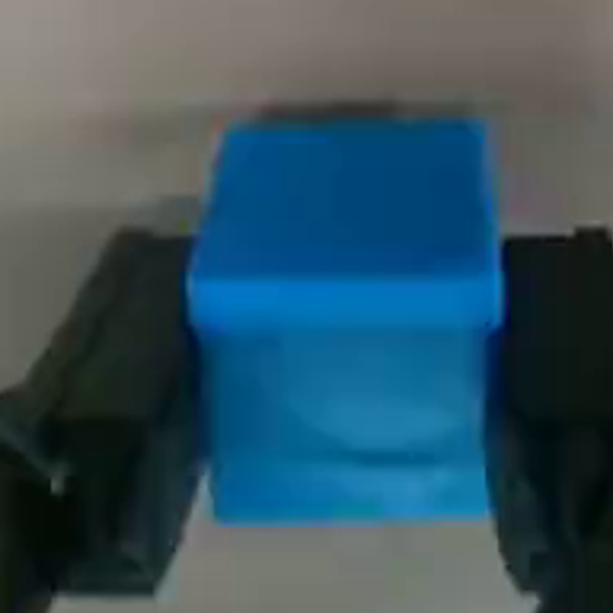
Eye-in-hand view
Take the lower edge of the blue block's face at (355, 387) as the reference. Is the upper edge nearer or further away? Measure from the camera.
Nearer.
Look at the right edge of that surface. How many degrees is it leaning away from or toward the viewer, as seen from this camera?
4 degrees toward the viewer.
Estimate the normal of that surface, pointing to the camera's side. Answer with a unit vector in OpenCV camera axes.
(-0.09, 0.55, -0.83)
